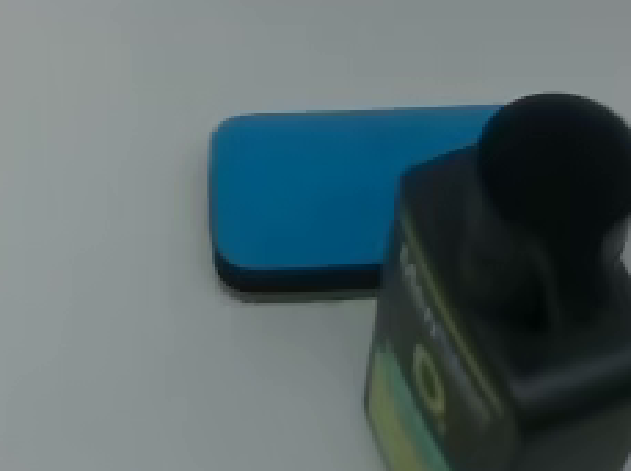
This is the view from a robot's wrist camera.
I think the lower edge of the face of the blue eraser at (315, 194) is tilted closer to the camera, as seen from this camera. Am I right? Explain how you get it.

Normal (right, down, forward): (0.08, -0.49, -0.87)
Result: Yes.

